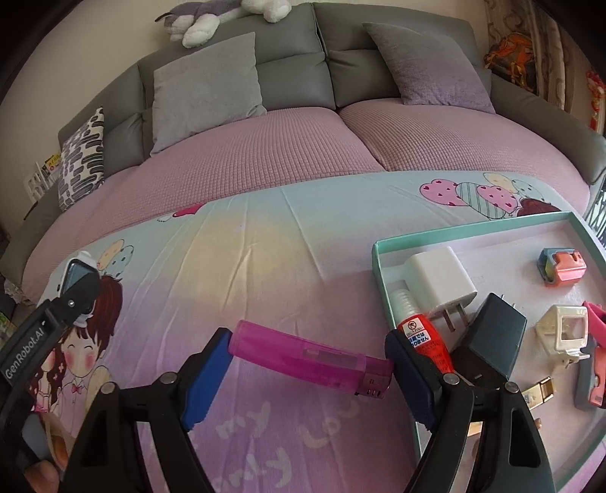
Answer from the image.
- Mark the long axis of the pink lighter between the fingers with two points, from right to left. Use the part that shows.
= 390,383 and 231,334
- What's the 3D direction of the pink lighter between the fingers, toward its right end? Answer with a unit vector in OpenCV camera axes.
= x=0.94, y=0.22, z=-0.25
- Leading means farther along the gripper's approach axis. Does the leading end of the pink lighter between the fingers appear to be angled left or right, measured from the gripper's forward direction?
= left
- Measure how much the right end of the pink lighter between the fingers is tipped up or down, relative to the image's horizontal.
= down by 17°
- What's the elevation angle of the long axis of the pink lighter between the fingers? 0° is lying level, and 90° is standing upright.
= 7°
